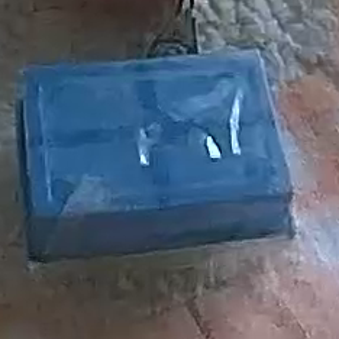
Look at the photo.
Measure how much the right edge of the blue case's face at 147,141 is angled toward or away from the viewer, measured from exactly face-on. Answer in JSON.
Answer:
{"direction": "away", "degrees": 5}
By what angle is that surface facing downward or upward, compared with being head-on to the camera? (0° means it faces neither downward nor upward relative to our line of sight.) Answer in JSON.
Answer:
{"direction": "up", "degrees": 26}
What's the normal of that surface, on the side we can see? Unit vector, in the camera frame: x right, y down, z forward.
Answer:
[0.10, -0.41, -0.90]
